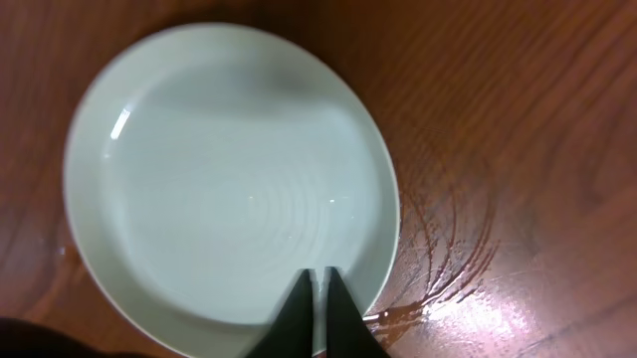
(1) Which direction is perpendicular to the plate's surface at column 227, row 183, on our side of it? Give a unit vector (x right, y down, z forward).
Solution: (-0.16, 0.20, -0.97)
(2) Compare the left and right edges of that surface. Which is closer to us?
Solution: The right edge
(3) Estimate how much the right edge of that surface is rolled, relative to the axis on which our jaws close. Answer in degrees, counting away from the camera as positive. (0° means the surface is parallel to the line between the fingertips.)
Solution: -10
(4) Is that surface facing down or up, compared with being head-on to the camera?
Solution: Down
